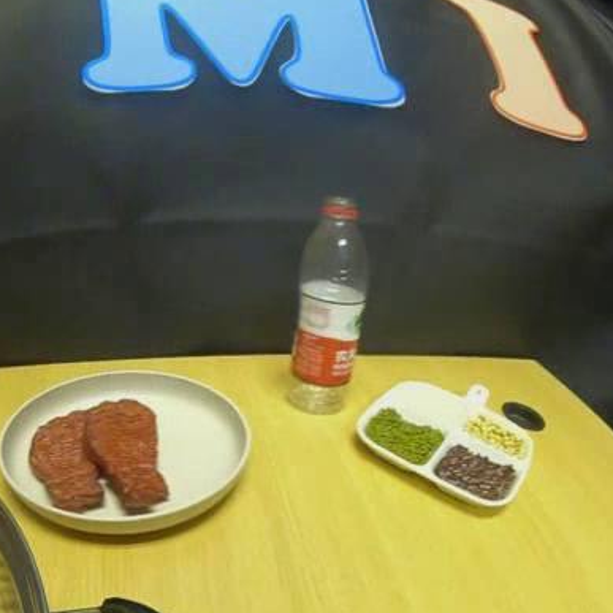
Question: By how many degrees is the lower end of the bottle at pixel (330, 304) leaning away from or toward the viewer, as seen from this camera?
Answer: 10° away from the viewer

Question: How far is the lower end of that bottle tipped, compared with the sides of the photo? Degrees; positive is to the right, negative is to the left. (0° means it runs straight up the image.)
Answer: -7

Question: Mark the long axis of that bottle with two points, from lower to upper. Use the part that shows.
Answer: (312, 413) and (338, 196)

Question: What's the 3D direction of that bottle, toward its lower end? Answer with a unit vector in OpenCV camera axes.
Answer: [-0.12, 0.98, 0.17]

